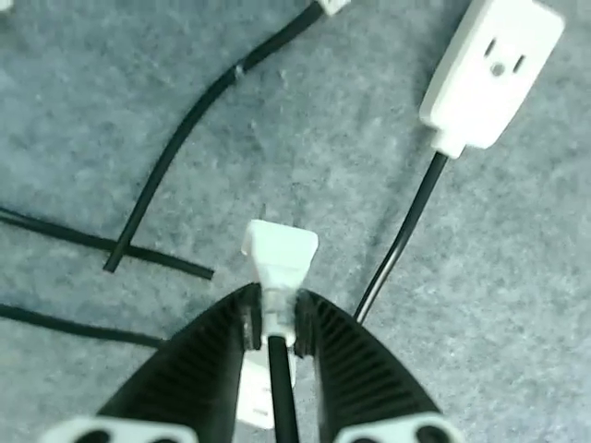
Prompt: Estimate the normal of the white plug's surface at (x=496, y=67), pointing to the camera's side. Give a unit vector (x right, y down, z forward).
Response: [-0.01, 0.29, -0.96]

